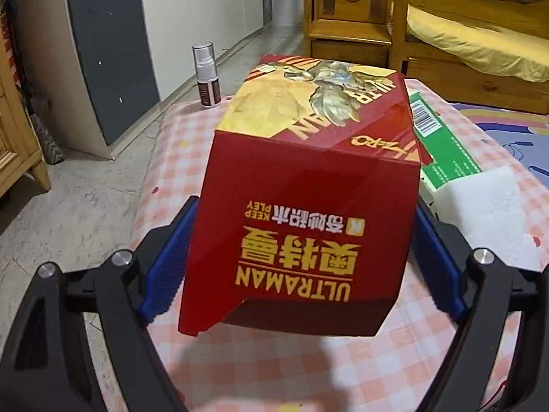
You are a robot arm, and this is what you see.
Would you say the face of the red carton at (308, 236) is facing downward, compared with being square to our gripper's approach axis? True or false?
False
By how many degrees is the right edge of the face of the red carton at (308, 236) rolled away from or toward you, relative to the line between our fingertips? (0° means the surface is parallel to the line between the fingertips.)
0°
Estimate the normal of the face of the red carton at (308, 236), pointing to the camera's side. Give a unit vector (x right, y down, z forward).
x=-0.08, y=0.06, z=-1.00
